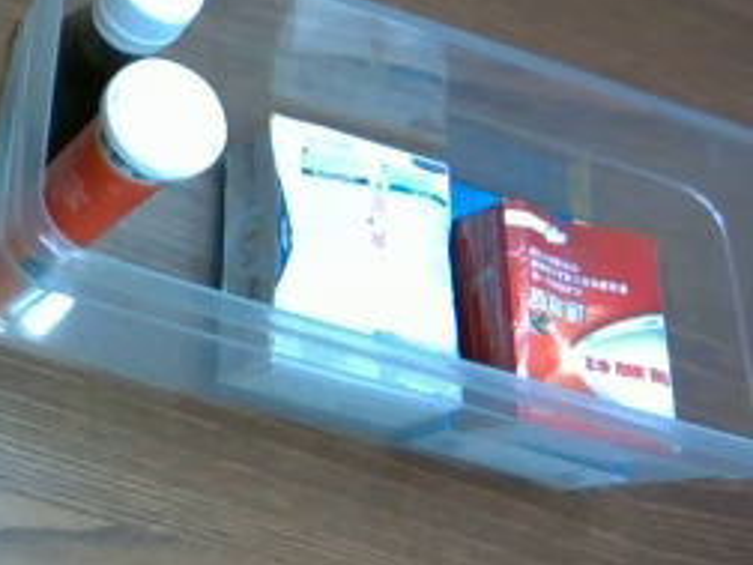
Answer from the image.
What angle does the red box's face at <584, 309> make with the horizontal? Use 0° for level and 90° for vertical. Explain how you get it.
Normal (right, down, forward): x=0.66, y=-0.33, z=-0.68
Up: x=0.65, y=-0.33, z=-0.68
Result: 0°
